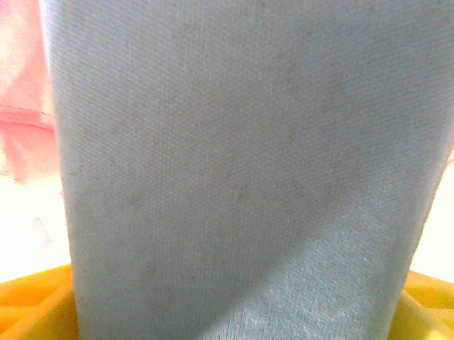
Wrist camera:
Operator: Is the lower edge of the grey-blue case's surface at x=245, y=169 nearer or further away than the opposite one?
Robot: Further away
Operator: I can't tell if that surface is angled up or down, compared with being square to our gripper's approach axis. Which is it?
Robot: Up
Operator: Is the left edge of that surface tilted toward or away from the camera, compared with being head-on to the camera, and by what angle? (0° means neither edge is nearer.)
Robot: 0 degrees
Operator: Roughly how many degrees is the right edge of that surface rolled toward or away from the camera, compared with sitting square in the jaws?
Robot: Toward by 4 degrees
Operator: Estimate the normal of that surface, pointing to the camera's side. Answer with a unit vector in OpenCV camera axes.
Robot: x=-0.07, y=0.23, z=-0.97
